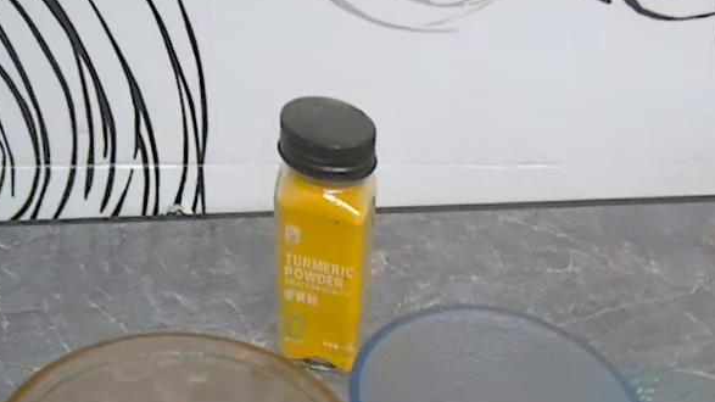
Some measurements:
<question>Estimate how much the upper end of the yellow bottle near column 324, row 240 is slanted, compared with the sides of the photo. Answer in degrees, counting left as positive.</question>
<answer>-1</answer>
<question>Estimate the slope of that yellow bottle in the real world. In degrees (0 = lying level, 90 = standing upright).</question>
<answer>86 degrees</answer>
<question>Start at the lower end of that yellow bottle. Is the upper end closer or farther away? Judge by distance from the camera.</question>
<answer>Closer</answer>
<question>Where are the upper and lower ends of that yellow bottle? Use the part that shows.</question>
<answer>column 328, row 97 and column 321, row 366</answer>
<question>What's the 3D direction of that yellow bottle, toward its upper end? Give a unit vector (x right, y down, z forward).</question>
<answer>x=0.09, y=-0.91, z=-0.40</answer>
